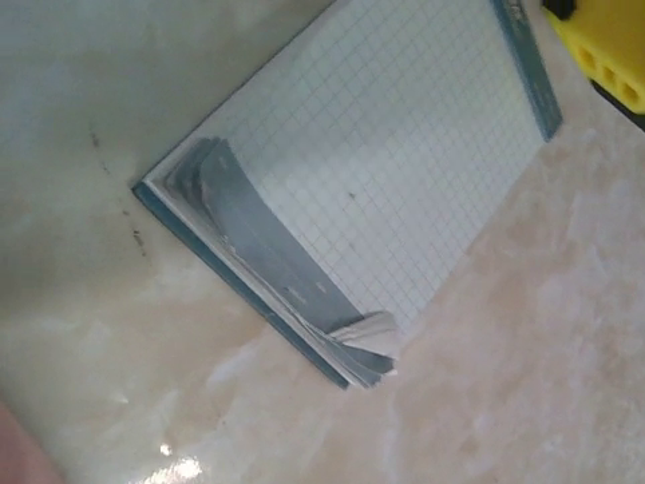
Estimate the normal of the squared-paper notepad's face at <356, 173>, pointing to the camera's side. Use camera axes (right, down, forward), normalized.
[0.54, 0.07, -0.84]
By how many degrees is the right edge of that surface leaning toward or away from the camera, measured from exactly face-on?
Away by 36°.
